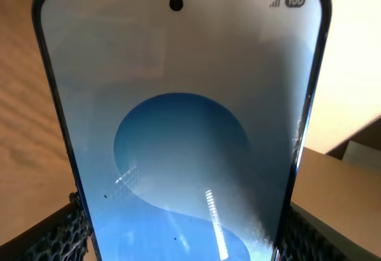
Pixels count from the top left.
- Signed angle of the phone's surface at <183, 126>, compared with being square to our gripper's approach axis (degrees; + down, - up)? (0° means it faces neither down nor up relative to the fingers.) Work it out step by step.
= Normal (right, down, forward): (-0.02, 0.37, -0.93)
Fingers: (-0.02, -0.44, 0.90)
Result: -4
